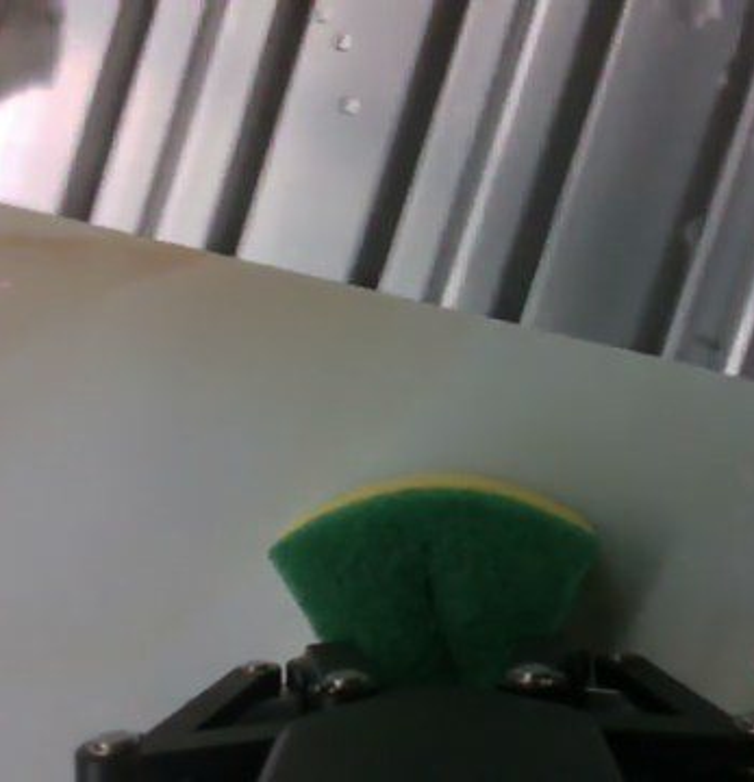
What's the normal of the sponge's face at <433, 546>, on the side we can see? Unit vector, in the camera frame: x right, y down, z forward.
x=-0.05, y=-0.56, z=-0.83

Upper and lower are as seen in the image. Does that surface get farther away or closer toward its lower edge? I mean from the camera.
Closer

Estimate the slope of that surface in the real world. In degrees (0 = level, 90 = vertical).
35 degrees

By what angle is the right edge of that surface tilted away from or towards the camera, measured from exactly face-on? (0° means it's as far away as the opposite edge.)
0 degrees

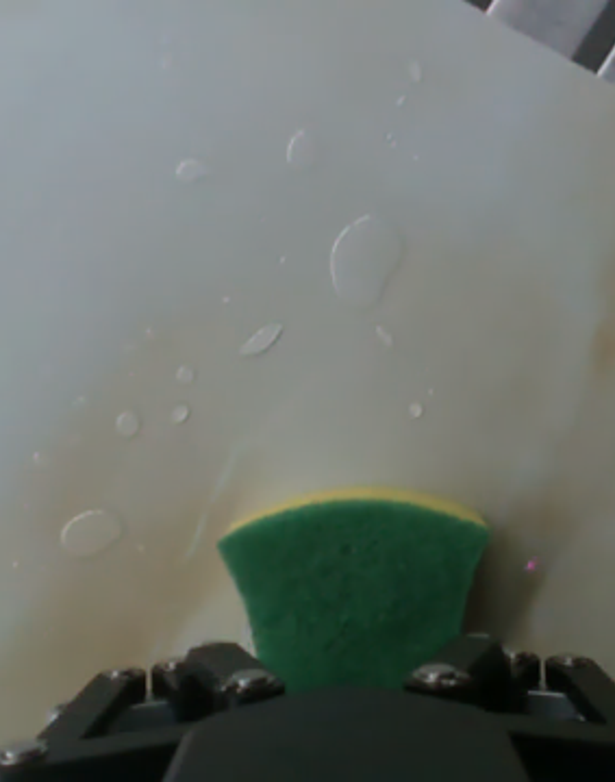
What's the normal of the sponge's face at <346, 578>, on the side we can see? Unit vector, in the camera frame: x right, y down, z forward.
x=0.00, y=0.02, z=-1.00

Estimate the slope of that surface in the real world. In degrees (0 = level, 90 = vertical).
4 degrees

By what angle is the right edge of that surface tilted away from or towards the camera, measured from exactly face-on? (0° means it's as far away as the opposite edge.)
2 degrees away

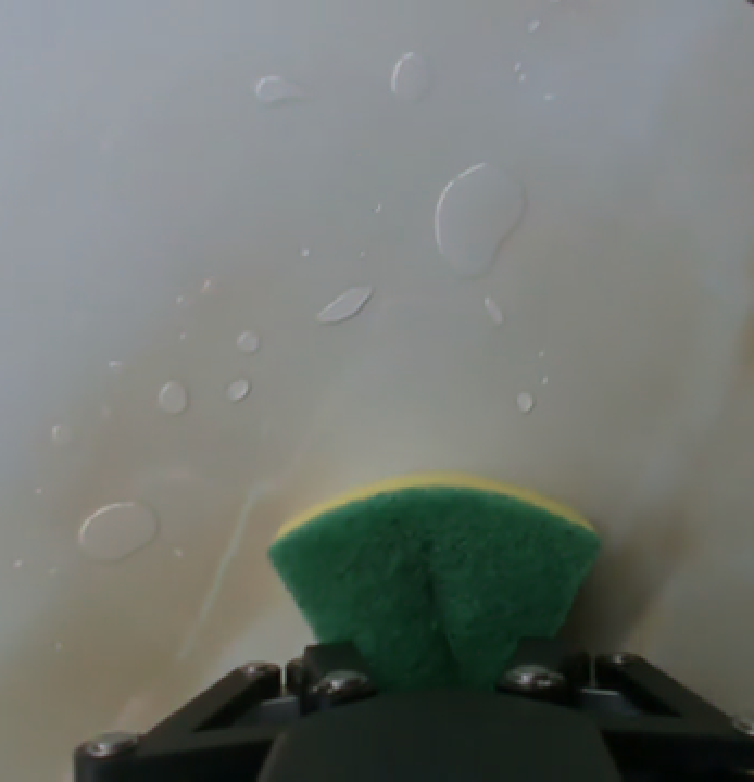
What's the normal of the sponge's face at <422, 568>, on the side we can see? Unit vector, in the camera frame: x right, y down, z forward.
x=0.00, y=-0.30, z=-0.95

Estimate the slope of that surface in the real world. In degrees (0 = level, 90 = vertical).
21 degrees

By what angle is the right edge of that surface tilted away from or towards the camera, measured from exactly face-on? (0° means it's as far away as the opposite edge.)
3 degrees away

